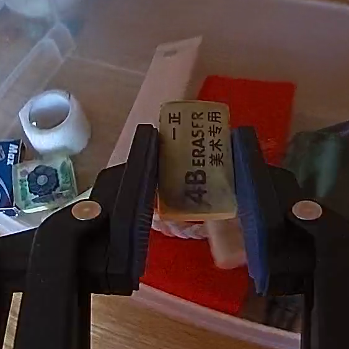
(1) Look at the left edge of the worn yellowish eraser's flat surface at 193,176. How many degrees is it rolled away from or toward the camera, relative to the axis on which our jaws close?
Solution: 0 degrees
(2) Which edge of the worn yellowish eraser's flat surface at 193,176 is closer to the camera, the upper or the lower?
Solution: lower
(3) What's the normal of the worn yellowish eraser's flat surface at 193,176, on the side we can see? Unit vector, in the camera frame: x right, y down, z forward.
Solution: (-0.04, -0.24, -0.97)
